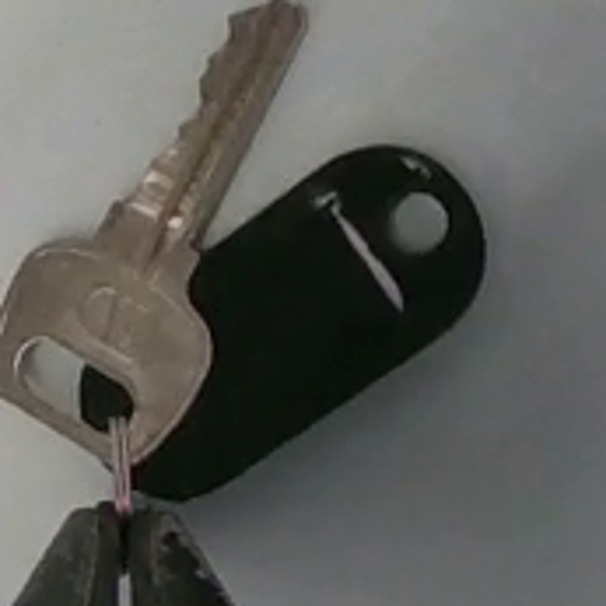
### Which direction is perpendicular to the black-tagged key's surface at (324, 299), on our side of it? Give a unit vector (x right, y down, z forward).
[-0.15, -0.03, -0.99]

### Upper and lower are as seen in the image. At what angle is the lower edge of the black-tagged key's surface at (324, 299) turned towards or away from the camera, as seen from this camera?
Towards the camera by 2°

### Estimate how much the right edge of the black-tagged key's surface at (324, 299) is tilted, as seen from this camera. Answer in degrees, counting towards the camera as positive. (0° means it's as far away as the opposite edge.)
8

